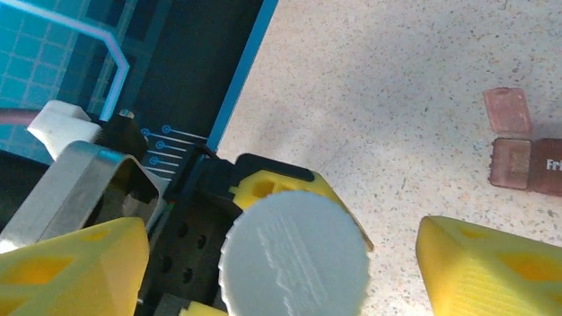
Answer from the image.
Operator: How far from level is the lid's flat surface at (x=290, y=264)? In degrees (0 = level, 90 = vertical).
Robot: 51 degrees
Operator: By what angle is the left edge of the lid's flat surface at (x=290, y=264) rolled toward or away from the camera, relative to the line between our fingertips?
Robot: 1 degree away
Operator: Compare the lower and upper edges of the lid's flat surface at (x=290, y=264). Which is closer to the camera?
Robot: lower
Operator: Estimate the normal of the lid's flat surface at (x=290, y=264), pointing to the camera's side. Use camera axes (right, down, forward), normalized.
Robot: [-0.01, -0.44, -0.90]
